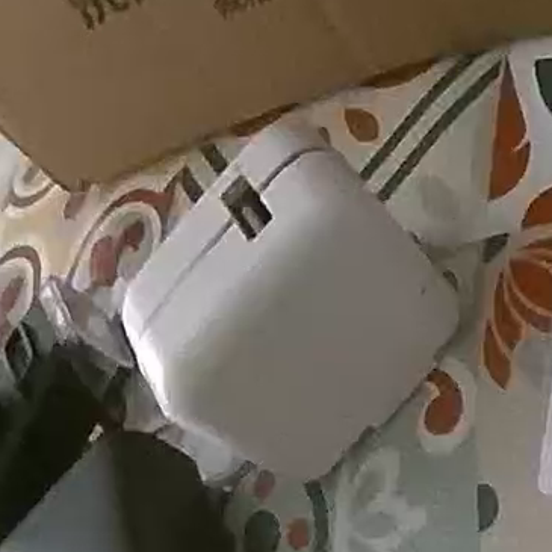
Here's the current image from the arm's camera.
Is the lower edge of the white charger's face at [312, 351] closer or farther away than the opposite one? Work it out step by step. Normal (right, down, forward): [0.38, 0.54, -0.75]
Result: farther away
